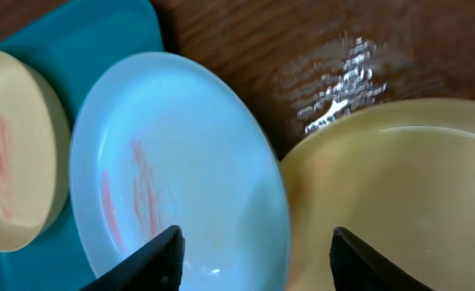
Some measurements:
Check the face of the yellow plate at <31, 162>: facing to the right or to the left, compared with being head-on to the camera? Left
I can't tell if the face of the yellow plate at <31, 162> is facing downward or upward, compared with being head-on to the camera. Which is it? Down
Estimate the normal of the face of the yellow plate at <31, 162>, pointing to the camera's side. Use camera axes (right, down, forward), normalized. x=-0.42, y=0.08, z=-0.91
